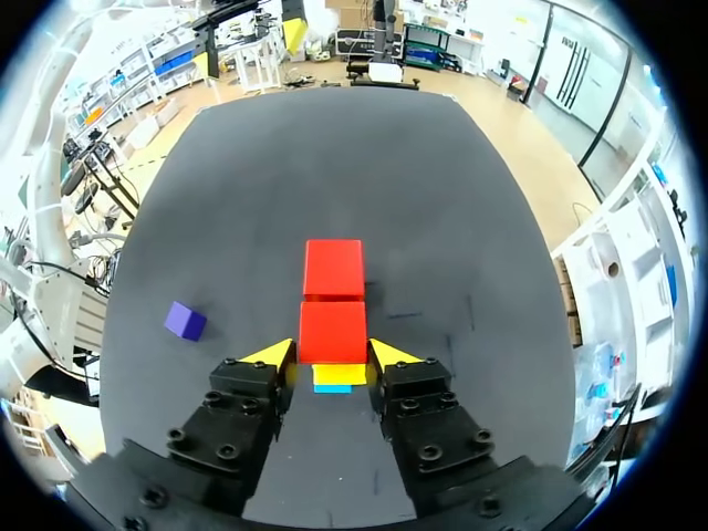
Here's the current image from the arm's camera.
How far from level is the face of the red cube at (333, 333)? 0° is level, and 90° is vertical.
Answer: 3°.
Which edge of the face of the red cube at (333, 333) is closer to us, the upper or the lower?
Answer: Lower.
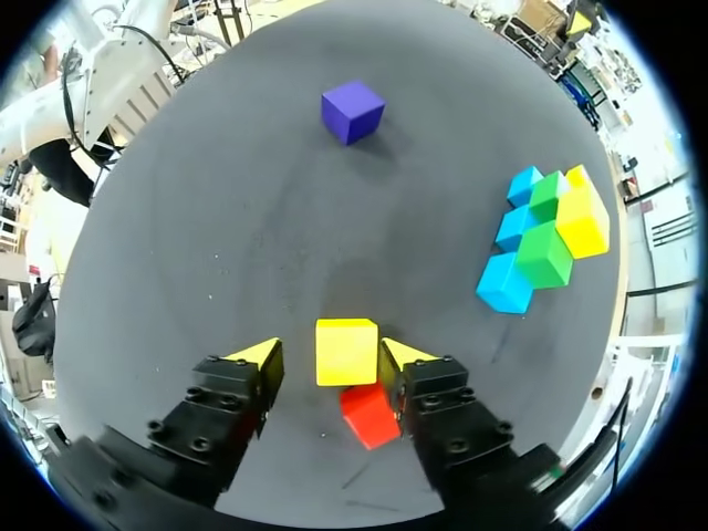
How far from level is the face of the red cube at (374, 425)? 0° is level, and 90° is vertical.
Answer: 1°.
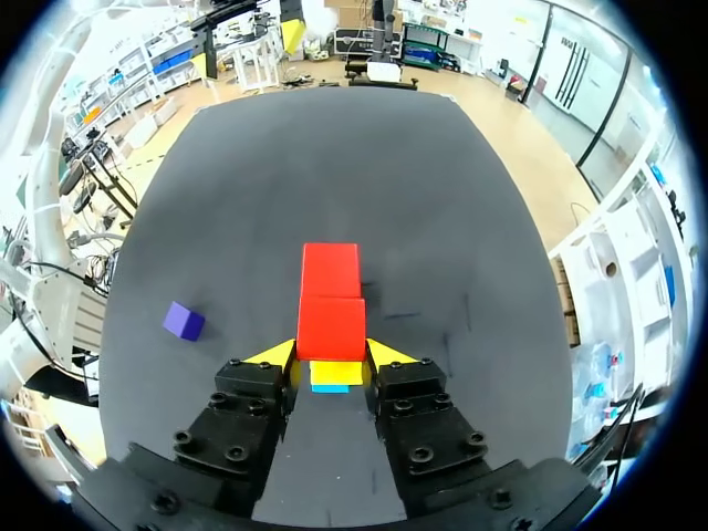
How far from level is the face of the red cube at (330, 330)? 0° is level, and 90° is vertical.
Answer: 8°.
